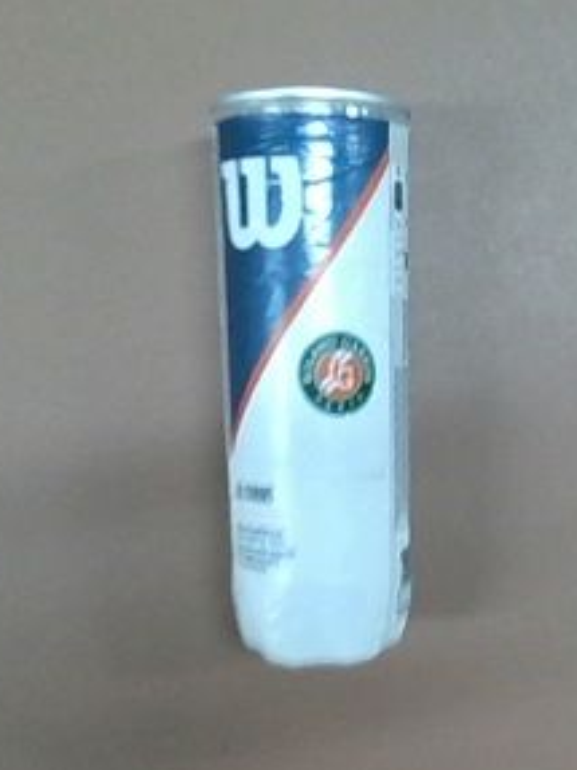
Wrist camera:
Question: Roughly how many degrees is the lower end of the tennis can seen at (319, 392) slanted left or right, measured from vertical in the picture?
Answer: 0 degrees.

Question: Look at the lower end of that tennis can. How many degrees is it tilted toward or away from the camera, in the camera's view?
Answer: 4 degrees away from the camera.

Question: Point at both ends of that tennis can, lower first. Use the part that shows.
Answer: (320, 664) and (319, 87)

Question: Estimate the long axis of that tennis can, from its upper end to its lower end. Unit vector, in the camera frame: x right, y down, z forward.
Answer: (0.00, 1.00, 0.05)

